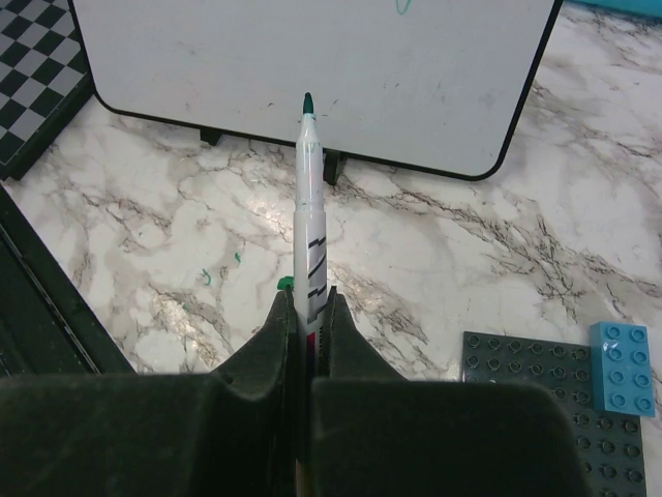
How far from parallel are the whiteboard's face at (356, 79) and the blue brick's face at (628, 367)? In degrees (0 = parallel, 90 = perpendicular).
58°
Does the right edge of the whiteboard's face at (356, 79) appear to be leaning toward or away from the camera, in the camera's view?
Toward
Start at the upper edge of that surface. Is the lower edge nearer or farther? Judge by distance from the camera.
Farther
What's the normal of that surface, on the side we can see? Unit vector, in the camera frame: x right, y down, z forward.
x=-0.26, y=0.60, z=-0.76
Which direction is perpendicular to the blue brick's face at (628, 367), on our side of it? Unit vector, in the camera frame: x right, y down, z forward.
x=-0.19, y=-0.36, z=-0.91
